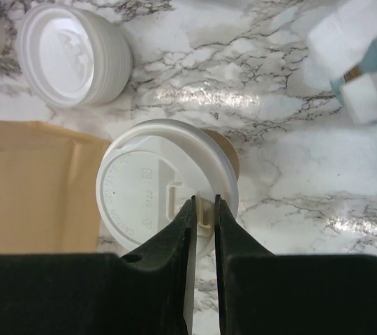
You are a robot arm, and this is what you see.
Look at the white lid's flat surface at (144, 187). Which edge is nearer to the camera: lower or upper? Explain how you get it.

Normal (right, down, forward): [-0.39, 0.28, -0.88]
Result: Upper

